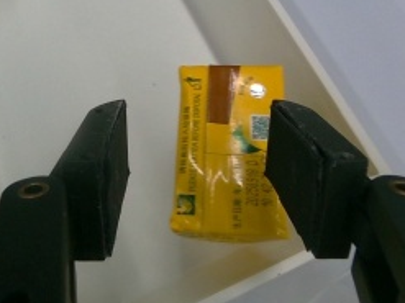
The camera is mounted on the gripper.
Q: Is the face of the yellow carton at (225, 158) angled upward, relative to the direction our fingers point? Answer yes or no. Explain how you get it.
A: Normal (right, down, forward): [-0.04, -0.16, -0.99]
Fingers: [-0.07, -0.40, 0.92]
Result: Yes.
